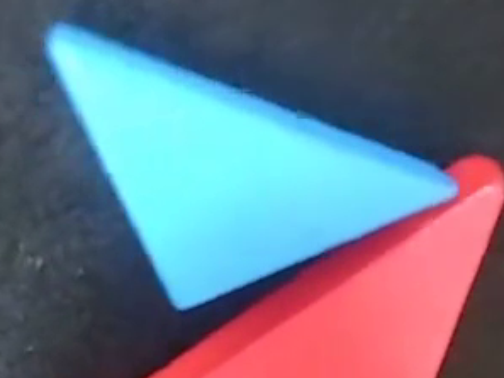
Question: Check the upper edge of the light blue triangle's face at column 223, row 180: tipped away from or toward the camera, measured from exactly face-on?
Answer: Toward.

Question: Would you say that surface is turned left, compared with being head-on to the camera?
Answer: No.

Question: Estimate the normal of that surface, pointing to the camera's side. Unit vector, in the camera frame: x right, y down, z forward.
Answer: [0.17, 0.37, -0.91]

